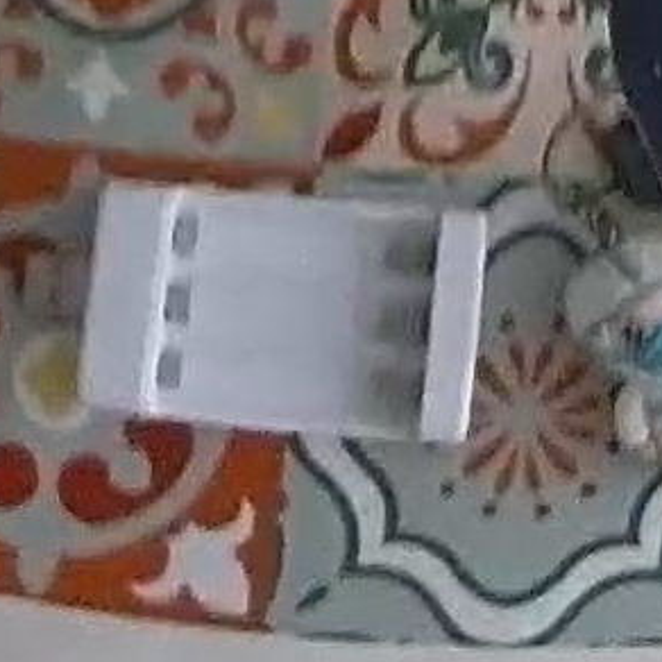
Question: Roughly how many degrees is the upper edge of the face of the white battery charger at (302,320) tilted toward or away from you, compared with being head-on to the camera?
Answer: Toward by 3°

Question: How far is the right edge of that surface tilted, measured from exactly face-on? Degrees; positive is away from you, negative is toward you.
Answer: -2

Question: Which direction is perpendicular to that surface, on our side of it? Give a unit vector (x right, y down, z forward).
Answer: (-0.02, 0.06, -1.00)

